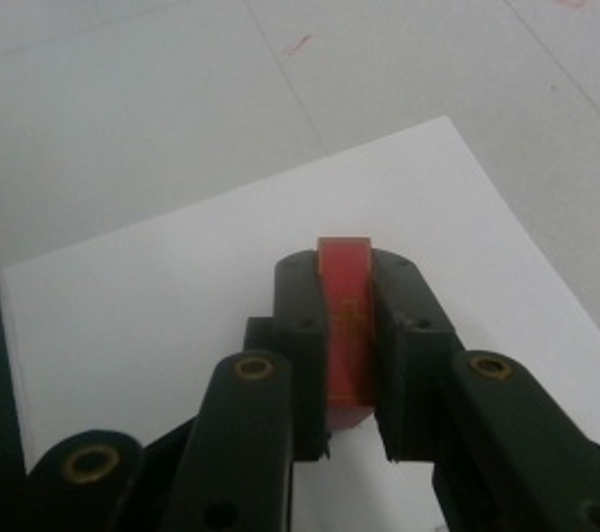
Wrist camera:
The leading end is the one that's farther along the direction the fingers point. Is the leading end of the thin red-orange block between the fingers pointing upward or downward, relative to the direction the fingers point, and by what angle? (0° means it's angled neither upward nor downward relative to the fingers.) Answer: 48° up.
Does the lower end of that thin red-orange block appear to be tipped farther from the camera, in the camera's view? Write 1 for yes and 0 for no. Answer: 0
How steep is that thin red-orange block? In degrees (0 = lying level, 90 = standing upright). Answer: 0°.
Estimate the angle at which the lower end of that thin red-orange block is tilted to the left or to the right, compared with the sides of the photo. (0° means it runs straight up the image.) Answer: 2° right.
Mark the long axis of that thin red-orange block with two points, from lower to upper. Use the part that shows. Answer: (353, 429) and (347, 237)
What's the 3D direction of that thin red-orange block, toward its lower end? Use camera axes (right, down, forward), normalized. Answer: [-0.01, 0.91, -0.42]
